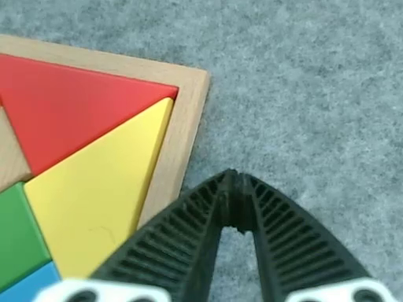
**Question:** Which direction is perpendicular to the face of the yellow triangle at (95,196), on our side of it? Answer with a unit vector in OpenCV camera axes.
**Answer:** x=-0.24, y=-0.17, z=-0.95

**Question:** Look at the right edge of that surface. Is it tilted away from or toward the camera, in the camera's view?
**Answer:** Toward.

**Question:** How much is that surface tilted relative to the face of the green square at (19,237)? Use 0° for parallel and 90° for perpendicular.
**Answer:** 3 deg.

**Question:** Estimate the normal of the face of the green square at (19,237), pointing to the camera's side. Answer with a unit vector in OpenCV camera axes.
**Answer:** x=-0.20, y=-0.20, z=-0.96

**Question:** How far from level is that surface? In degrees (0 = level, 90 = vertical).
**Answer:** 3 deg.

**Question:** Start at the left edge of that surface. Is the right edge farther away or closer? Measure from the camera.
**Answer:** Closer.

